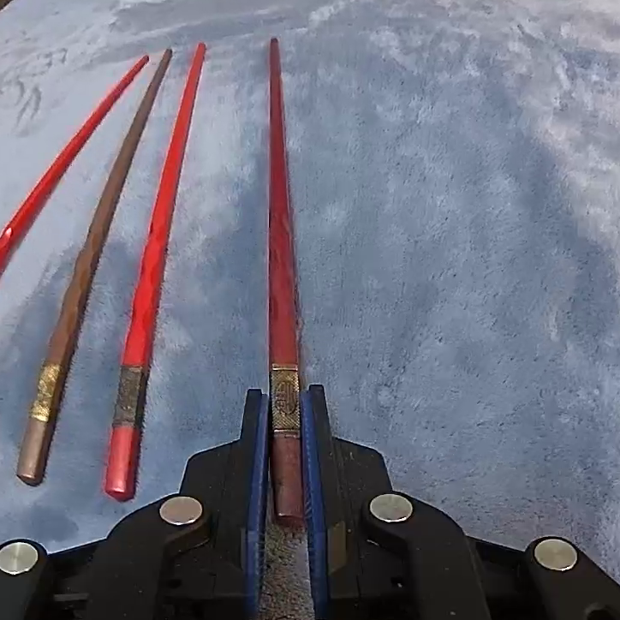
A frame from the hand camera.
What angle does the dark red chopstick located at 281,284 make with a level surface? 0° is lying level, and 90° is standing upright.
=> 5°
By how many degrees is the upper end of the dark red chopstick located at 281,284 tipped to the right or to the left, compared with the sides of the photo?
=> 2° to the left
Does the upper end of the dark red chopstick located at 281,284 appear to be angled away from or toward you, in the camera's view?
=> away from me
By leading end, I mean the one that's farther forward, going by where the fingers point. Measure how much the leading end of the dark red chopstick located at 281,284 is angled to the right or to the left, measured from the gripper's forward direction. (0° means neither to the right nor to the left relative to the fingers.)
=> 2° to the left
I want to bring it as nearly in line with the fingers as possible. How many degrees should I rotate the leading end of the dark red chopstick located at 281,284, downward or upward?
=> turn it 33° downward
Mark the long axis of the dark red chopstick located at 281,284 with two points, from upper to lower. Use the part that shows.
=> 274,39 and 290,528
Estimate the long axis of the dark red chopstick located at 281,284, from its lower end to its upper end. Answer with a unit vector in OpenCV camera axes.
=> [-0.06, -0.78, 0.62]
